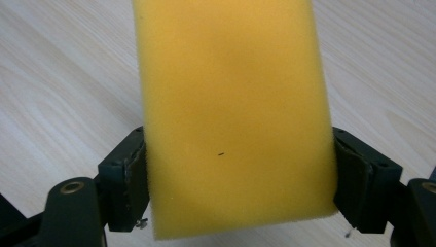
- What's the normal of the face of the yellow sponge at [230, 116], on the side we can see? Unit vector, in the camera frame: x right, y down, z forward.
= x=0.04, y=-0.05, z=-1.00
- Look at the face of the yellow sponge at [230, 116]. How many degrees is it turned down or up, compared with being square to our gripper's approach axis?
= 21 deg up
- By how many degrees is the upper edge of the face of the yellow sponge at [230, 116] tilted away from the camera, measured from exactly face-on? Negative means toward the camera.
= 5
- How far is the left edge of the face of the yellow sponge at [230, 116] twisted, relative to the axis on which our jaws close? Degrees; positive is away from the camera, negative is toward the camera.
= -2
